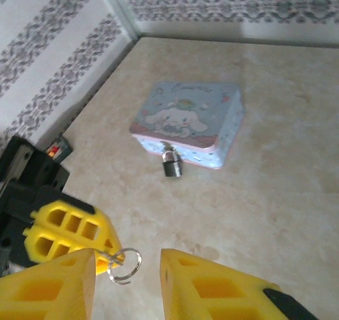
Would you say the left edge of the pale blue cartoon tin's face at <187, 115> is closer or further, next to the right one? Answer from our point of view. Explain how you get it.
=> Normal (right, down, forward): (-0.38, -0.49, -0.79)
Result: further
